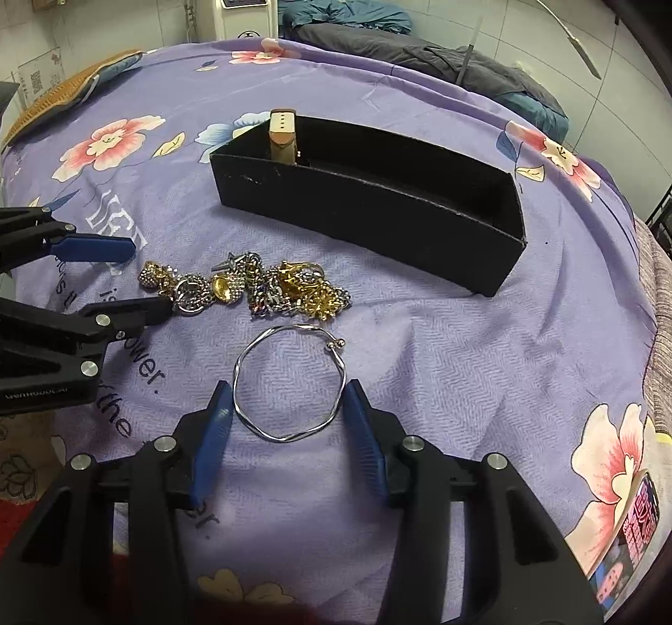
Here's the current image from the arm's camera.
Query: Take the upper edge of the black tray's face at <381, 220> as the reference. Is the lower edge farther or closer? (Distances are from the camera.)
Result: farther
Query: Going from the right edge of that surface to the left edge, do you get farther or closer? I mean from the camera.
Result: farther
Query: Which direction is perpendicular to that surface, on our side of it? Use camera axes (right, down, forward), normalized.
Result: x=-0.41, y=0.72, z=-0.55
